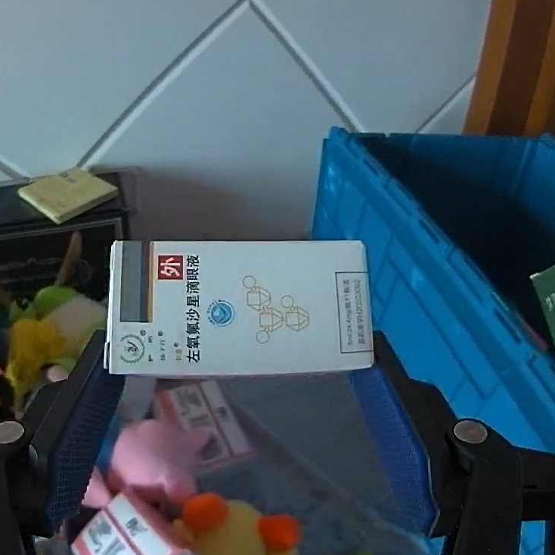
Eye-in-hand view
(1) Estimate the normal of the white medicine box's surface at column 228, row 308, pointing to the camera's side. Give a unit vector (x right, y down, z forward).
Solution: [0.13, -0.26, -0.96]
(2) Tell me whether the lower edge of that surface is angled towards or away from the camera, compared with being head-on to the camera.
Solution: Towards.
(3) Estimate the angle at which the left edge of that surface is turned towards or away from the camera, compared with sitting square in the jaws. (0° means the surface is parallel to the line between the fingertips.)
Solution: 3 deg towards.
